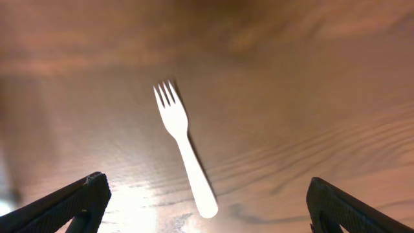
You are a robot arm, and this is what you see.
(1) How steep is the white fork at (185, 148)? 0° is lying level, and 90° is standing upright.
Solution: 0 deg
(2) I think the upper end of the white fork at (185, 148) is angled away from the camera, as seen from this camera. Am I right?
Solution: no
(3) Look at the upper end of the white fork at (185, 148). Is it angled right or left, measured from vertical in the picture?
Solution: left
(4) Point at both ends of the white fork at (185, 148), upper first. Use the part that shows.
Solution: (161, 83) and (211, 217)
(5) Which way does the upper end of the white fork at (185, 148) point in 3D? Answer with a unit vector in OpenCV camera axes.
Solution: (-0.32, -0.93, -0.17)
